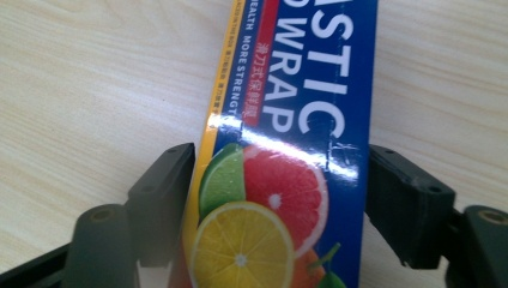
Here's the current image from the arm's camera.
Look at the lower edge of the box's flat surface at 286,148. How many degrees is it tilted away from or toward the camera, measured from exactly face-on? toward by 12°
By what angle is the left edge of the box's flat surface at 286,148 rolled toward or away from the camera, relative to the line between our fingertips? away by 7°
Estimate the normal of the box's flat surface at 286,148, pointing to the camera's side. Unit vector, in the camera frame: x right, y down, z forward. [-0.12, -0.23, -0.97]
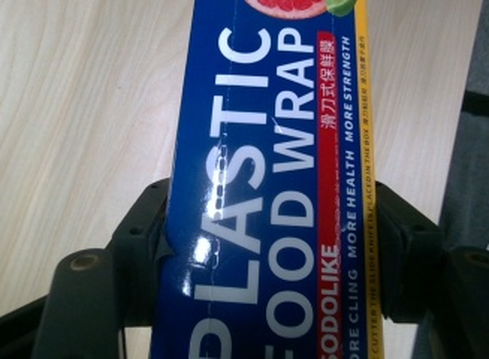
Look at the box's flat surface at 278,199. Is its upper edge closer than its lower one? no
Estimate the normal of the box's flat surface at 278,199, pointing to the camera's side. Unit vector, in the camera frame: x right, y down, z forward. [0.04, -0.28, -0.96]
